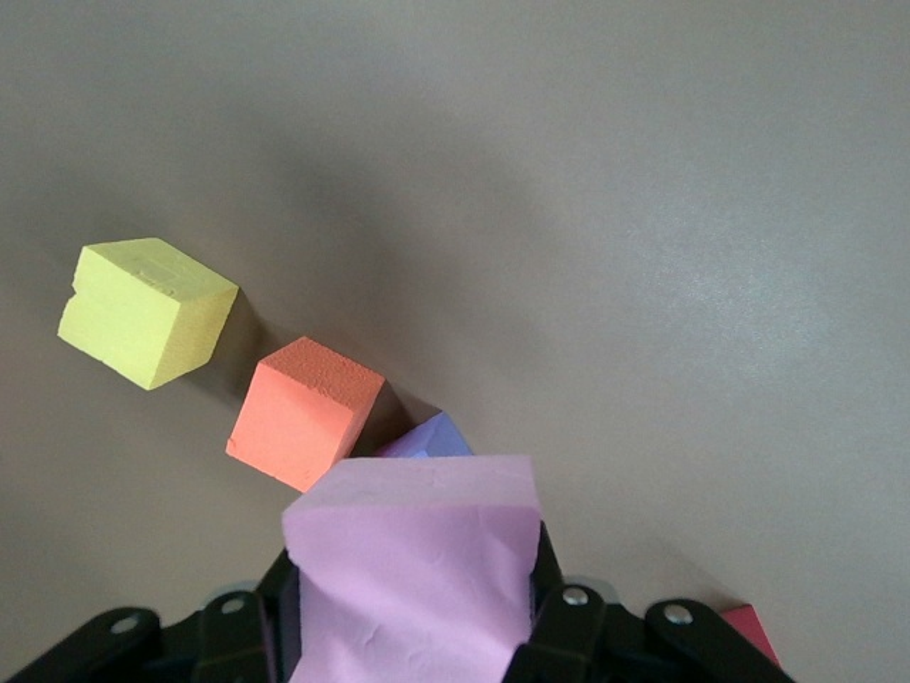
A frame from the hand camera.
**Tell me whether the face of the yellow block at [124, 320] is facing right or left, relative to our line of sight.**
Left.

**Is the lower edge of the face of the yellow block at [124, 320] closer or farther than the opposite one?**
Farther.

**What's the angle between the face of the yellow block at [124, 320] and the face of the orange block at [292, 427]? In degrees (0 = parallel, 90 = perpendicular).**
1 degree.

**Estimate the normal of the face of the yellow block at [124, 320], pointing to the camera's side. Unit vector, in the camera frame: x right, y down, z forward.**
[-0.14, 0.24, -0.96]

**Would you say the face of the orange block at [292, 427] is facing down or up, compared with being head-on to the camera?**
Down.

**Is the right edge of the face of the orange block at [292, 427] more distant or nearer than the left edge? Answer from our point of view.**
Nearer.

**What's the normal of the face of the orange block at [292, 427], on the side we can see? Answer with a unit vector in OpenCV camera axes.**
[-0.17, 0.24, -0.96]

